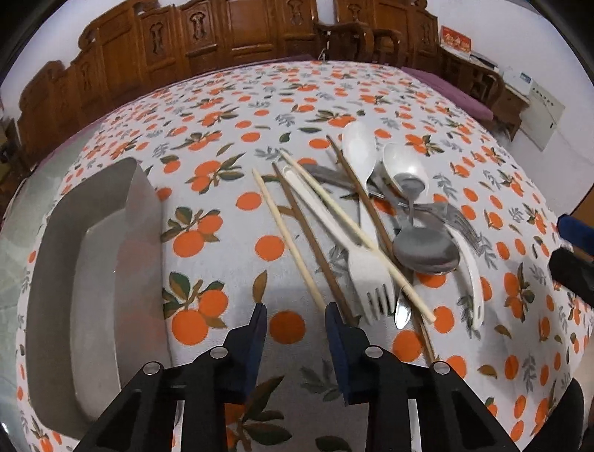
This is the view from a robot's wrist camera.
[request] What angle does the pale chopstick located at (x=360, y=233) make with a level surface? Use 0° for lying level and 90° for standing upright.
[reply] 7 degrees.
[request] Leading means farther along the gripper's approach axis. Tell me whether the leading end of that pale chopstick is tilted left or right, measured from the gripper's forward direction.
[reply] Left.
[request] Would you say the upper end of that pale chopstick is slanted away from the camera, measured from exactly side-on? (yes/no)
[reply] Yes.
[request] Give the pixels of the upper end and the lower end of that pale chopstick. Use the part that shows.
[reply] (x=279, y=151) and (x=433, y=322)
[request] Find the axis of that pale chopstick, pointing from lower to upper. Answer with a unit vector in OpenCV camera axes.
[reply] x=-0.46, y=-0.63, z=0.62
